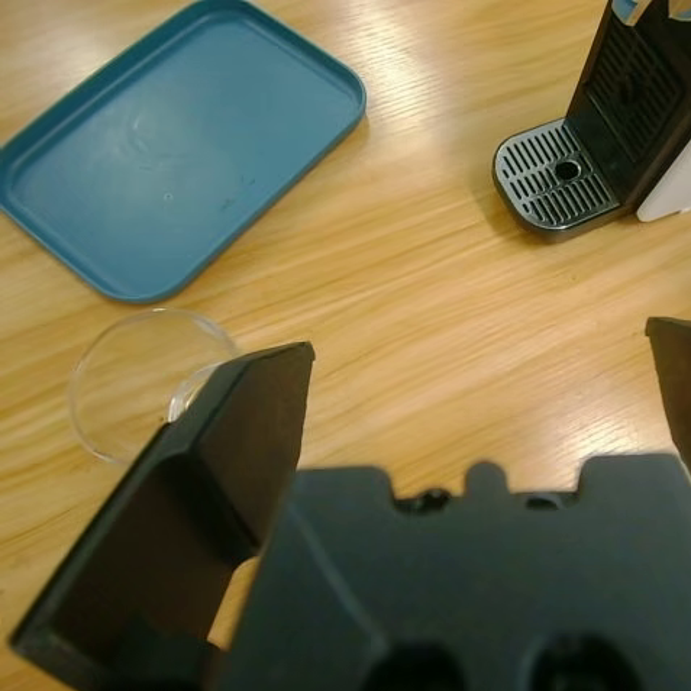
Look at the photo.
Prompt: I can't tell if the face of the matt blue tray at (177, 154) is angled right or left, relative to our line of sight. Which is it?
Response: Left

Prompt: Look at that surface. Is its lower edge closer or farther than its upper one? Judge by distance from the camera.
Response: Closer

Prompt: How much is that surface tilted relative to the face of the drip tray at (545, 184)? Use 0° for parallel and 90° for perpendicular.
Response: 2 degrees

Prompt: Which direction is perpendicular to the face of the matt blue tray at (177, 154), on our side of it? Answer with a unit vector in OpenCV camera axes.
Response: (-0.14, -0.30, -0.94)

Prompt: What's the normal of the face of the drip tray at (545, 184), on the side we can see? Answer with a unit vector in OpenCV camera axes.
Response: (-0.16, -0.28, -0.95)

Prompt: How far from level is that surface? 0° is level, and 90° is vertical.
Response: 1 degree

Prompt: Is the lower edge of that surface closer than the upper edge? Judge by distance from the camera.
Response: Yes

